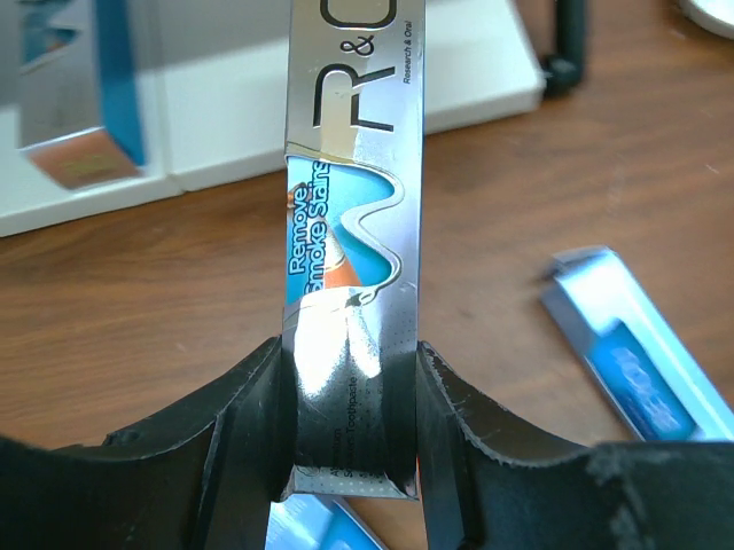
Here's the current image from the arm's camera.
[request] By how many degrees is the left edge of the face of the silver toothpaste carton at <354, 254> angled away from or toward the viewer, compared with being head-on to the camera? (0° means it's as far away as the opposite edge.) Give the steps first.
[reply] Normal (right, down, forward): (-0.01, -0.15, -0.99)
Result: 2 degrees away
